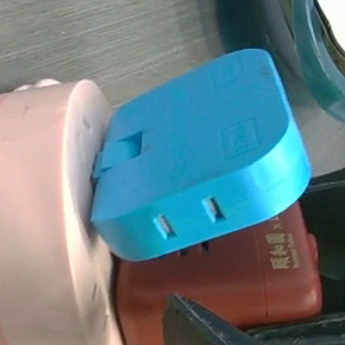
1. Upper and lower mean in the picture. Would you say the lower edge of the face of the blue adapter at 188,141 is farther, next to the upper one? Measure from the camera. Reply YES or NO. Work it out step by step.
Normal (right, down, forward): (-0.39, -0.77, -0.51)
Result: NO
